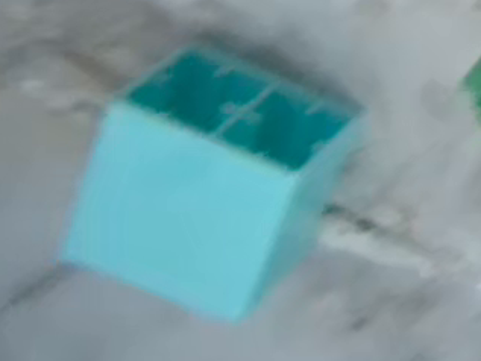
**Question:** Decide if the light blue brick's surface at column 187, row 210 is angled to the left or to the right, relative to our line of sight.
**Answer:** To the left.

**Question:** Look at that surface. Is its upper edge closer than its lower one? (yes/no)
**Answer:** Yes.

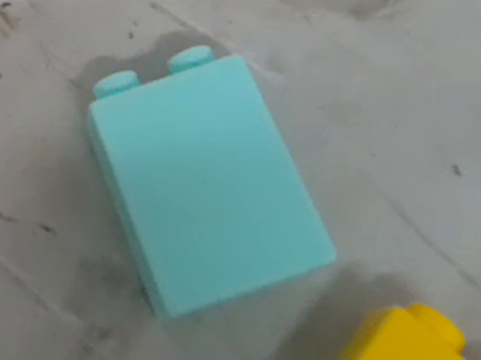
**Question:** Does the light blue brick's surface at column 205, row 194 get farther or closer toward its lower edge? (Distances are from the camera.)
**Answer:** Closer.

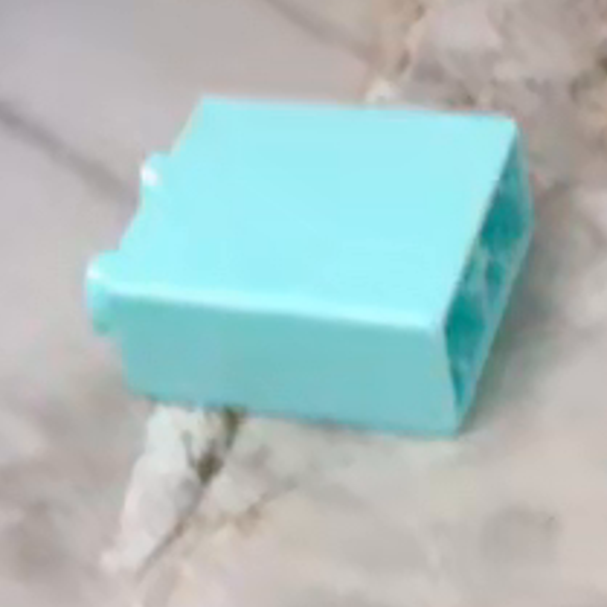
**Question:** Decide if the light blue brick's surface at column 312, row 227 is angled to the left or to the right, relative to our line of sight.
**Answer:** To the left.

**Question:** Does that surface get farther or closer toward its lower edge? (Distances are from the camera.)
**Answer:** Closer.

